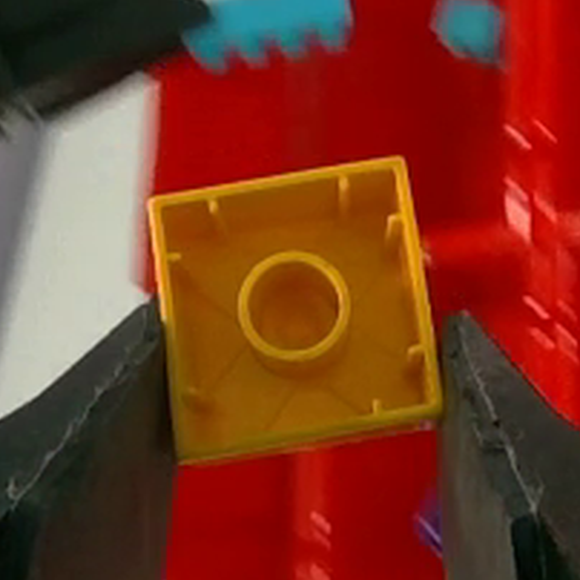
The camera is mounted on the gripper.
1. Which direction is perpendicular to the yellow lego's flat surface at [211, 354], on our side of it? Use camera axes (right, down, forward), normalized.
x=0.00, y=-0.26, z=-0.97
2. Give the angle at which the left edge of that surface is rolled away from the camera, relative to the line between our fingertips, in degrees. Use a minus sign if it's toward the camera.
-4
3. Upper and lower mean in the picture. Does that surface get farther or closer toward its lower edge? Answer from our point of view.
closer
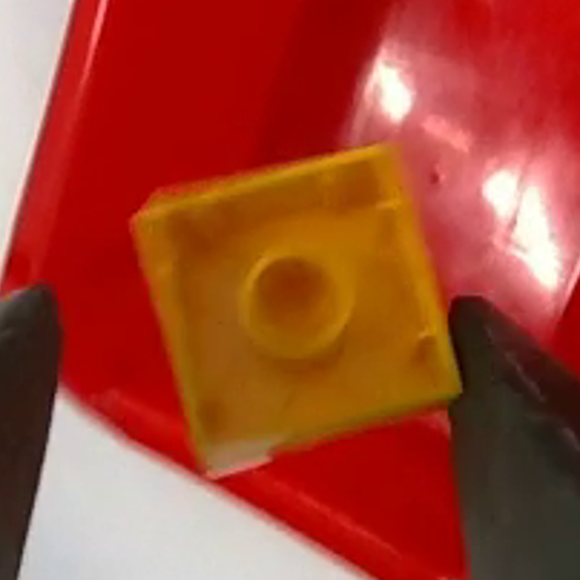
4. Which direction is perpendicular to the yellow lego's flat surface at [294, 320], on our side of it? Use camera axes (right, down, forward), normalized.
x=-0.10, y=0.02, z=-1.00
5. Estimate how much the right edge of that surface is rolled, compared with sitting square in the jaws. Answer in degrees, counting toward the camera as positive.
5
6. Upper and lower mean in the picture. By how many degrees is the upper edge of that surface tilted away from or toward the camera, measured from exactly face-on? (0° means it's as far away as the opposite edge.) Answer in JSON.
{"direction": "toward", "degrees": 3}
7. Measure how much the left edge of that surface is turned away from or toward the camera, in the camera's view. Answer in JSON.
{"direction": "away", "degrees": 5}
